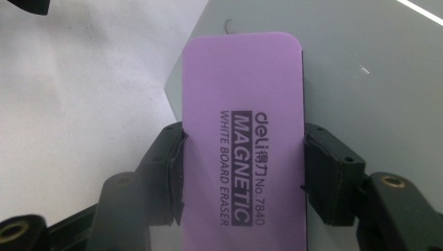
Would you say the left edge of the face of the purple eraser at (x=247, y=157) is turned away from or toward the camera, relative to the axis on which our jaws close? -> Away
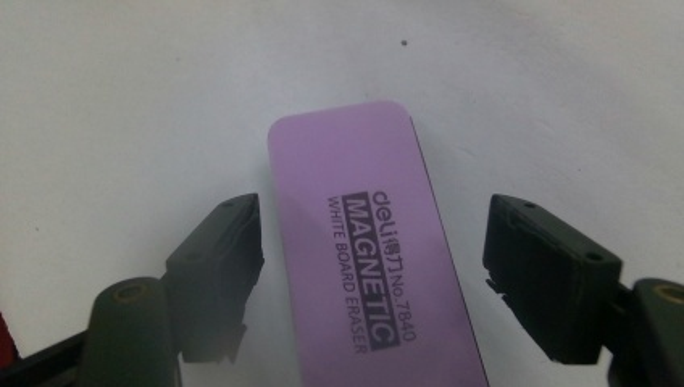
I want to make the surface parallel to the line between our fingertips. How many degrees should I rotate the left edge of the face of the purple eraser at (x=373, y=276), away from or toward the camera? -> Turn it 2 degrees toward the camera
